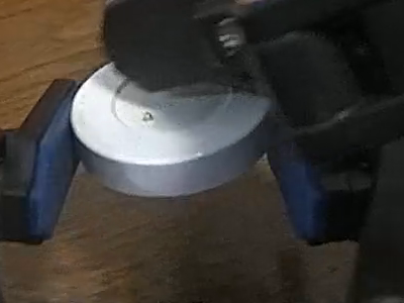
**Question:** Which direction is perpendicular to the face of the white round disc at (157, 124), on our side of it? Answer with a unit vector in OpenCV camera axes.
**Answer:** [-0.08, -0.73, -0.68]

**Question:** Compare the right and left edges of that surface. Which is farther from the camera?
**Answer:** Left

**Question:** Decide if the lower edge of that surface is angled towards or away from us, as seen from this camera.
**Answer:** Towards

